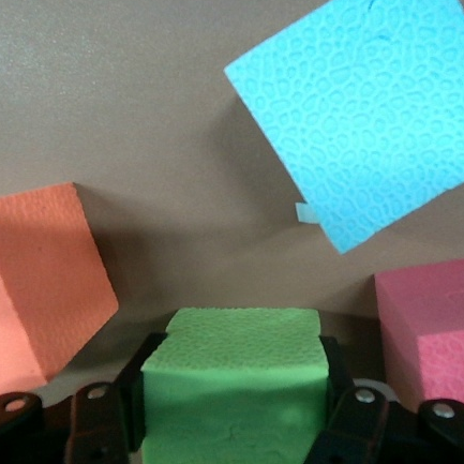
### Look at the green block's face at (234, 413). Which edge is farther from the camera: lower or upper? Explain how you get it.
Normal (right, down, forward): (-0.11, 0.13, -0.99)
Result: the lower edge

